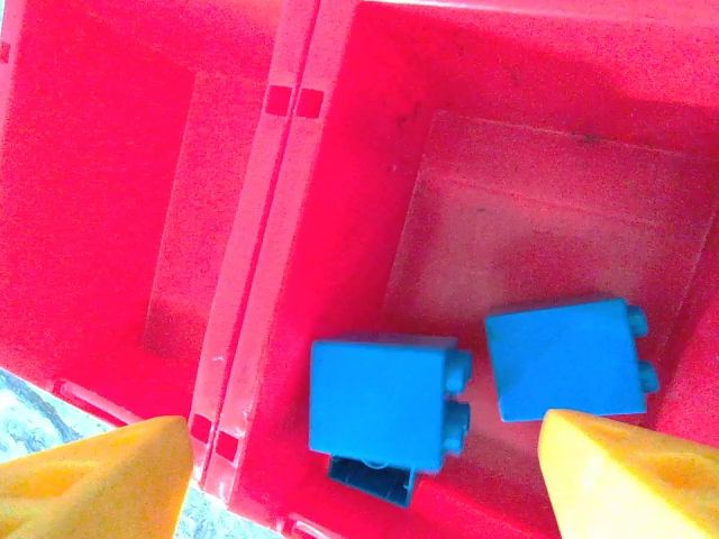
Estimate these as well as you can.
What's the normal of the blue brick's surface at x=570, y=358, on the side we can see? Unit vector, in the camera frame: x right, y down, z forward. (-0.34, 0.01, -0.94)
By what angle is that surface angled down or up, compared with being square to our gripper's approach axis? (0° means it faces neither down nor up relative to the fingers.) up by 25 degrees
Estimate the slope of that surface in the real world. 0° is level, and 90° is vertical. 3 degrees
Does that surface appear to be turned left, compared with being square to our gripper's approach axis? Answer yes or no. yes
